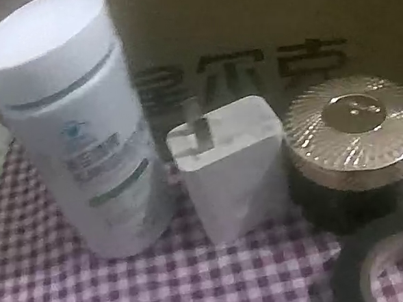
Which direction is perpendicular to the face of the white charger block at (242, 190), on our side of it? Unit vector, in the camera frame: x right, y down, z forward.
x=0.30, y=0.56, z=-0.77
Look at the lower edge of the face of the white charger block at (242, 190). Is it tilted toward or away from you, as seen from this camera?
away from me
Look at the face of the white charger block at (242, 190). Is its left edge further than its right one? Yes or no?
no
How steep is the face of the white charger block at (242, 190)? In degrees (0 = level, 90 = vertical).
87°
